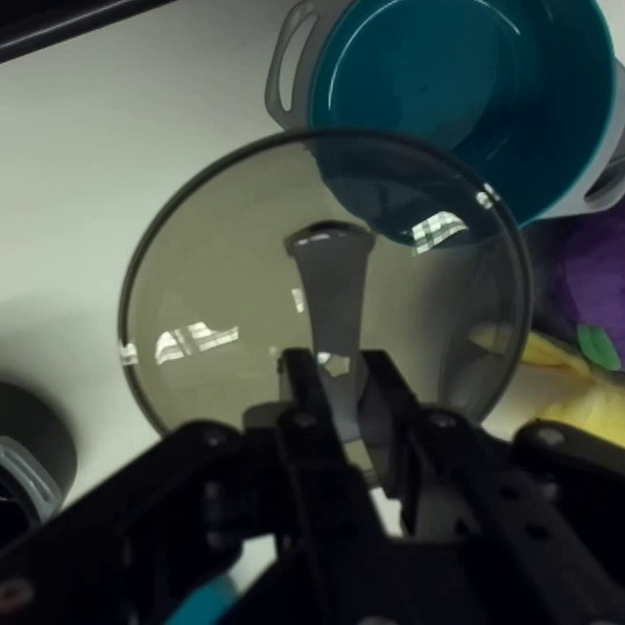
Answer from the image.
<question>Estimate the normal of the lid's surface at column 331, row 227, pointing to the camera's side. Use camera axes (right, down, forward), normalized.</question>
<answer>(0.11, 0.25, -0.96)</answer>
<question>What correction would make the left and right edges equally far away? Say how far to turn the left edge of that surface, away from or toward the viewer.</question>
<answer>turn it away from the viewer by 8 degrees</answer>
